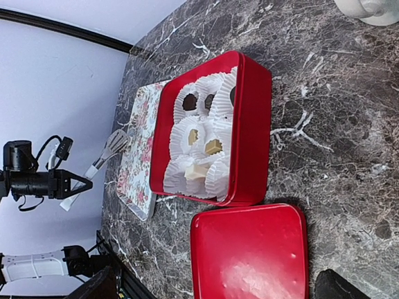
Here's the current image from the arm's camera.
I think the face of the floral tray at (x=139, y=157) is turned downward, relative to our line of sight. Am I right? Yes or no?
no
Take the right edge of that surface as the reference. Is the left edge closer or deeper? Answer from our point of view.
deeper
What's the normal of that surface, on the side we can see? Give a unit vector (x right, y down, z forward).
x=-0.78, y=-0.17, z=-0.60
